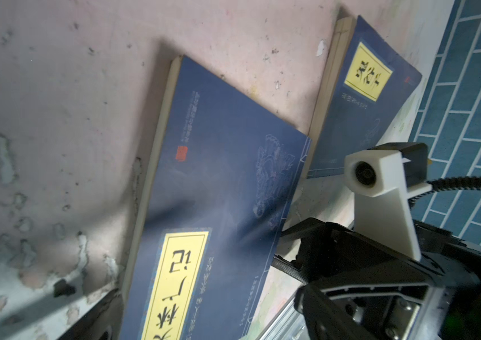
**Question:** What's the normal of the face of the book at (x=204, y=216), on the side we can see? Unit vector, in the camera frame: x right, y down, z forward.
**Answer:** (0.68, 0.23, -0.69)

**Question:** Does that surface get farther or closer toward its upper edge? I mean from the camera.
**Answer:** closer

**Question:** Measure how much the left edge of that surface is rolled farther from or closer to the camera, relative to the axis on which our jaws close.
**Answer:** closer by 35 degrees

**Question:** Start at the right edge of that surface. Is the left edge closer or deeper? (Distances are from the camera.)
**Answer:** closer

